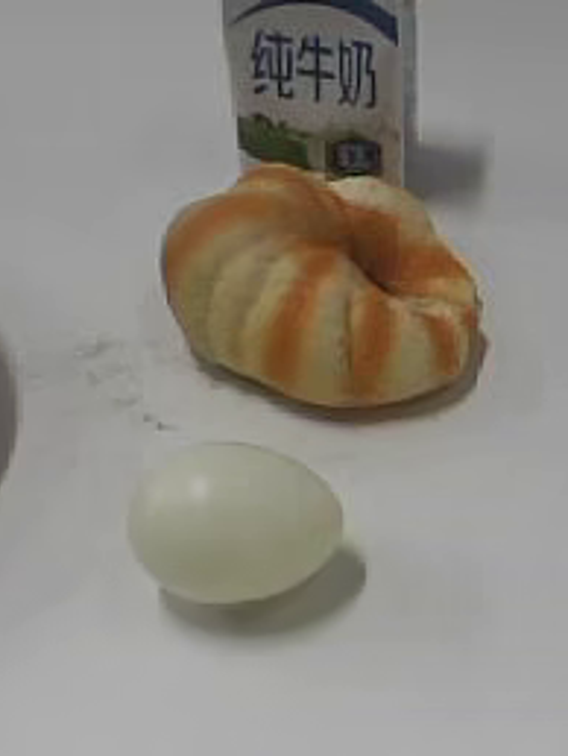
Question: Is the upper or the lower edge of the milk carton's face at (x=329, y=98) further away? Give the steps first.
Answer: Normal (right, down, forward): (-0.14, 0.62, -0.77)
Result: lower

